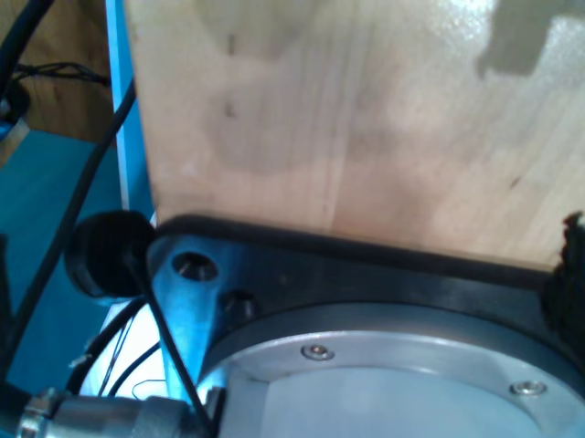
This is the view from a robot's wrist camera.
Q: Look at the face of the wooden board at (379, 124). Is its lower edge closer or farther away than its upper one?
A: Farther away
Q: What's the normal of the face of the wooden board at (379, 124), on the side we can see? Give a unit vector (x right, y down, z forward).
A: x=-0.14, y=0.70, z=-0.70
